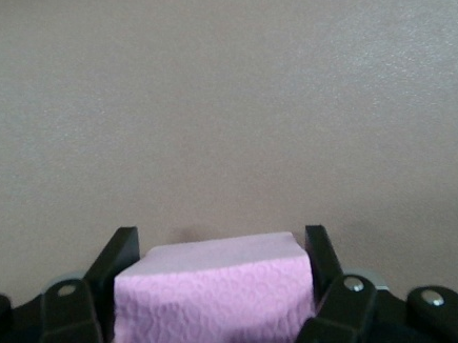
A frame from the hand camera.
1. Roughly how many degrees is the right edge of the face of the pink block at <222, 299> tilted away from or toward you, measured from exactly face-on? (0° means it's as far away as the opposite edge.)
toward by 1°
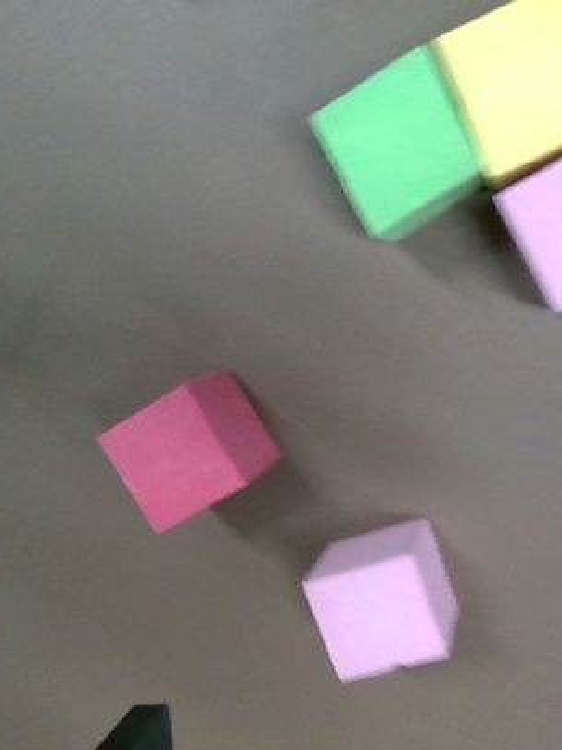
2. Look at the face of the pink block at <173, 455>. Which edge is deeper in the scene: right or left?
left
